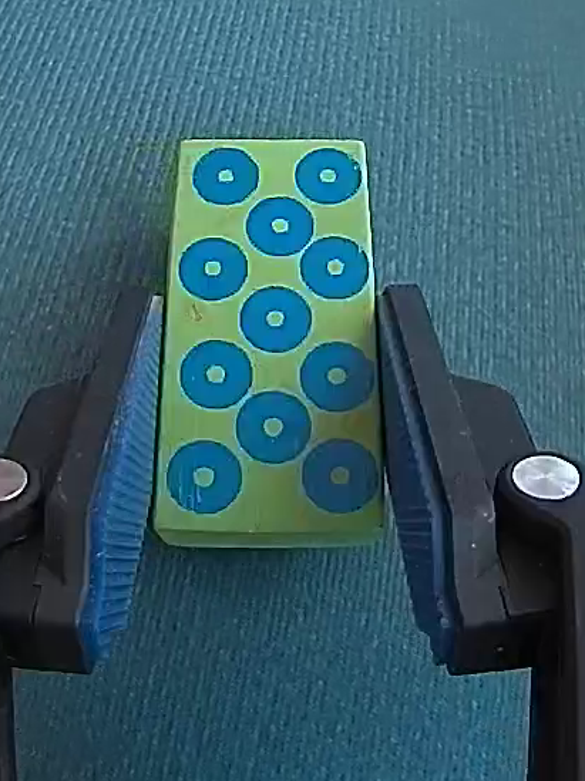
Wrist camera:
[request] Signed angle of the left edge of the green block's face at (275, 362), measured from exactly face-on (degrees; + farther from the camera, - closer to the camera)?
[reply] -1
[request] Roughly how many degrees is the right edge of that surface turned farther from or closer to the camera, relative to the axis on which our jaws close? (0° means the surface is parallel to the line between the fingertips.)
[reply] 0°.
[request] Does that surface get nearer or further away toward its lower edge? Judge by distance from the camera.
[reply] Nearer.
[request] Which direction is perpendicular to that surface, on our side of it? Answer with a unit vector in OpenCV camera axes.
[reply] (0.03, -0.28, -0.96)
